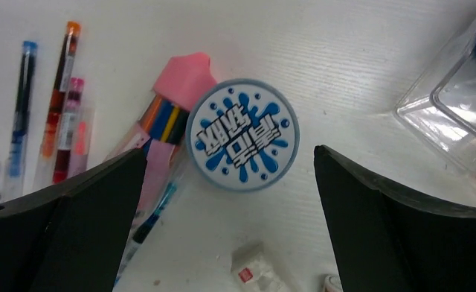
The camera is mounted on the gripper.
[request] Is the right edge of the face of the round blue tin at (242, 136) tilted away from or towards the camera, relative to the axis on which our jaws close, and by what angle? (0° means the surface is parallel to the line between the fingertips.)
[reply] 2° towards
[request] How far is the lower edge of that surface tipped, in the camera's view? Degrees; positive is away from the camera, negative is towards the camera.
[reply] 0
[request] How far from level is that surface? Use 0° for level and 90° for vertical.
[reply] 0°
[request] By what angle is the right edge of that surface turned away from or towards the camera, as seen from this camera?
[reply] 2° towards
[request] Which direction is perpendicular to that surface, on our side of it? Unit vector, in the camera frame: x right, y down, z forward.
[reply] [-0.05, 0.03, -1.00]
